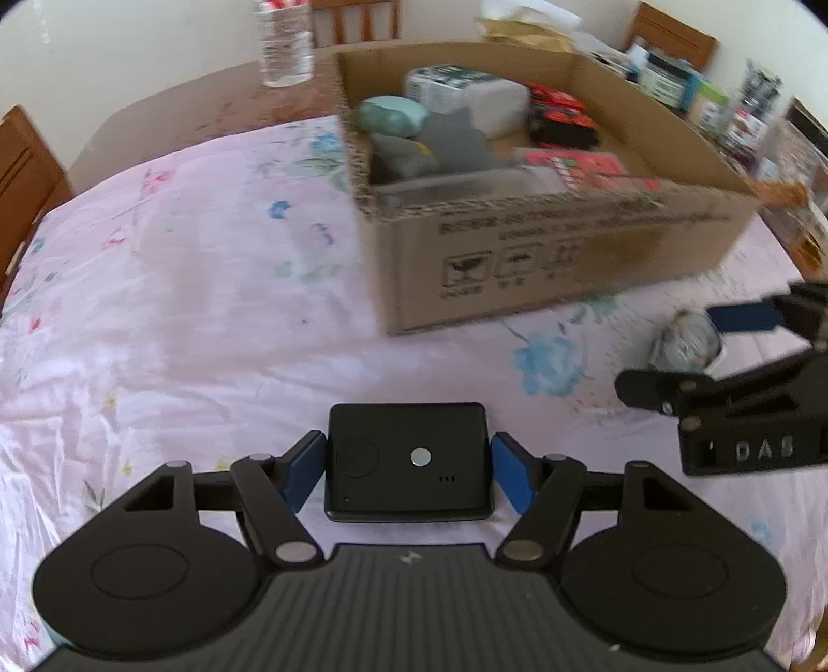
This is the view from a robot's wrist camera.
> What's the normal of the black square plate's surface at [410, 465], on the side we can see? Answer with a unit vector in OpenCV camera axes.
[0.01, -0.50, -0.87]
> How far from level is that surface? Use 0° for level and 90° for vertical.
3°
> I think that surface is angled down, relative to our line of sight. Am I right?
no
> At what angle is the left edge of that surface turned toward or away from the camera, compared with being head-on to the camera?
0°
